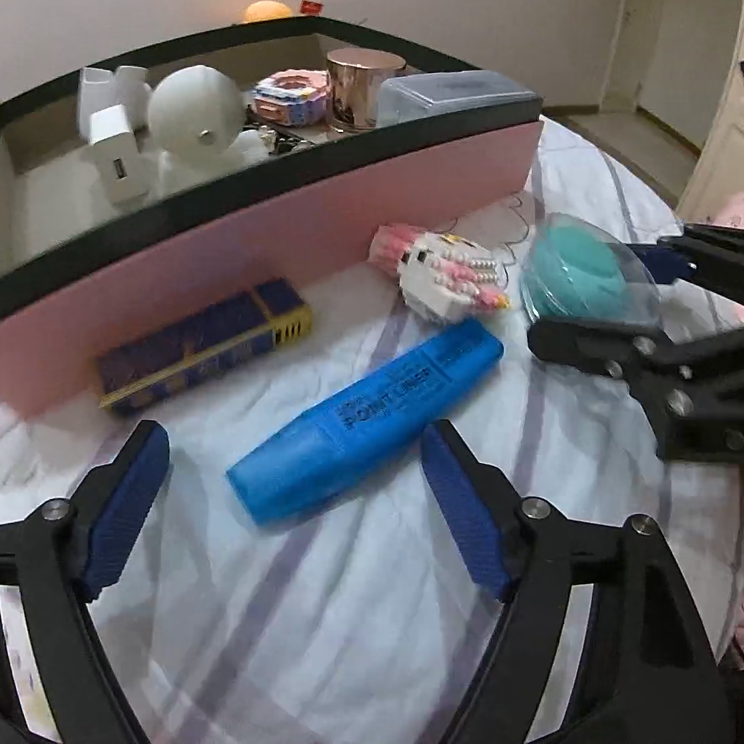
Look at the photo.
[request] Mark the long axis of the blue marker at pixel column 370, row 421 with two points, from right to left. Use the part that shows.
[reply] column 489, row 327 and column 244, row 505
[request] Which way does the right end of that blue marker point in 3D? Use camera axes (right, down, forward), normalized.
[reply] x=0.71, y=-0.47, z=0.52
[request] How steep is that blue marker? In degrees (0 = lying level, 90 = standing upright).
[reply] 6°
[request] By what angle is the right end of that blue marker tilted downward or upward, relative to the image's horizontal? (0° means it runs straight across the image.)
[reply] up by 36°
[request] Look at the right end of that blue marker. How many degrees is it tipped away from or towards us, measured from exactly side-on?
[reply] away by 31°
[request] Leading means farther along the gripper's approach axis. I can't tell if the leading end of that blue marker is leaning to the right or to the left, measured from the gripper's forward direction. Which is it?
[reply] right
